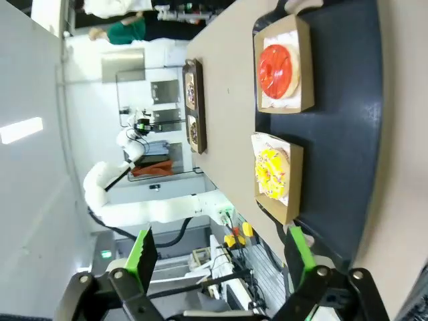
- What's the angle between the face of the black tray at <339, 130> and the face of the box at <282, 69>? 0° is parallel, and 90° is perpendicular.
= 3°
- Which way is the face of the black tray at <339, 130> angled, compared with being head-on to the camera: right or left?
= left
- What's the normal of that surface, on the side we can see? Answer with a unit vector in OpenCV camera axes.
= (-0.95, 0.12, -0.29)
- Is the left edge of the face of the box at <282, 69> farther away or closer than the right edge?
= farther away
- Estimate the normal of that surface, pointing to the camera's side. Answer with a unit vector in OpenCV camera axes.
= (-0.93, 0.14, -0.34)
